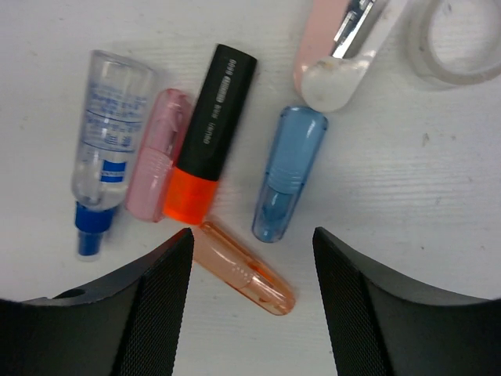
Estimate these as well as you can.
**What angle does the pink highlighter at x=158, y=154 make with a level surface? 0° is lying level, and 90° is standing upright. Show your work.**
Ends: upper x=180, y=90; lower x=137, y=219
Axis, lower to upper (right, down, forward): [0.38, -0.89, -0.23]
Up: [-0.15, 0.28, -0.95]
Result: 5°

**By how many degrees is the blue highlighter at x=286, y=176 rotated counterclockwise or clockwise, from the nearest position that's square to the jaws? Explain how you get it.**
Ends: upper x=310, y=108; lower x=263, y=241
Axis, lower to upper (right, down, forward): [0.27, -0.89, -0.37]
Fingers: [0.01, -0.76, 0.65]
Result: 18° clockwise

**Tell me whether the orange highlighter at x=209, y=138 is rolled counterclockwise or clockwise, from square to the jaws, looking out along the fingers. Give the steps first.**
Ends: upper x=241, y=51; lower x=179, y=220
Axis, lower to upper (right, down, forward): [0.38, -0.88, -0.29]
Fingers: [0.01, -0.76, 0.65]
Result: clockwise

